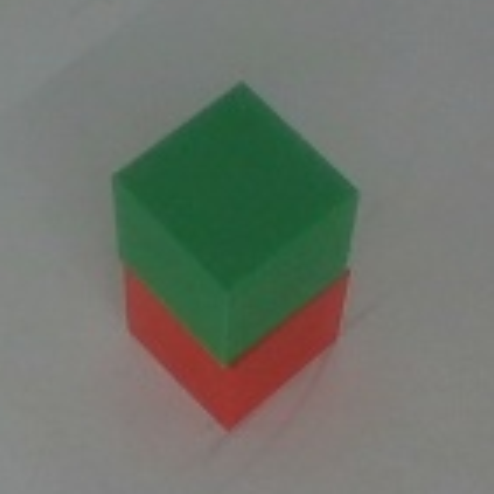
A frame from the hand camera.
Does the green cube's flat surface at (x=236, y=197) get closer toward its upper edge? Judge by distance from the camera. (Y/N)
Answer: N
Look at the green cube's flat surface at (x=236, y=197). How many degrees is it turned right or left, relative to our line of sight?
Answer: left by 3°
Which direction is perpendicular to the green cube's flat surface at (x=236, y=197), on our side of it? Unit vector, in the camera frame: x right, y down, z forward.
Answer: x=-0.03, y=-0.34, z=-0.94
